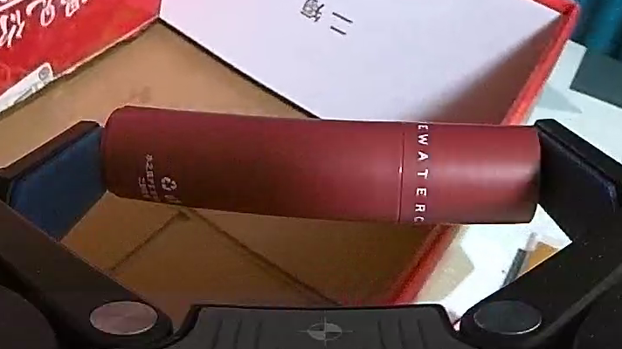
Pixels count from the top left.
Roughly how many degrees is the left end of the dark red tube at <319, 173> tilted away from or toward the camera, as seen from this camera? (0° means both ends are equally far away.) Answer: 3 deg away from the camera
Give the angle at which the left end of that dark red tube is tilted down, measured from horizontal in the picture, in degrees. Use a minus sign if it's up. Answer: -4
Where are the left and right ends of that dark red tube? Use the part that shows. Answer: <100, 150> and <539, 179>
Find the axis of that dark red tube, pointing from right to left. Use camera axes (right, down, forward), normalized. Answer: (-1.00, -0.07, 0.06)
